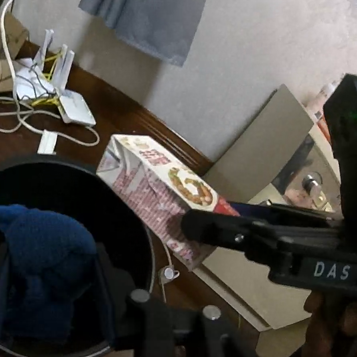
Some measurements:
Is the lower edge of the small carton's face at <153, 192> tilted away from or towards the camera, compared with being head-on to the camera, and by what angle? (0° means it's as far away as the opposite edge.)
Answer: Away by 7 deg.
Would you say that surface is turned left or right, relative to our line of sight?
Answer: Left.
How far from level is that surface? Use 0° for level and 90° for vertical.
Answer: 77 deg.
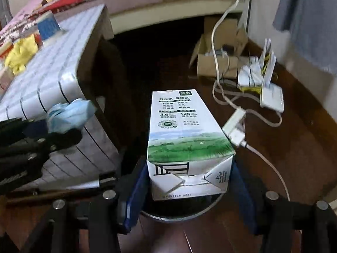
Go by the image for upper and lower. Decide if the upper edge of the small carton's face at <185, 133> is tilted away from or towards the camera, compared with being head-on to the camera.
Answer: Away.
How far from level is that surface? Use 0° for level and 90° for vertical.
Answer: 19 deg.
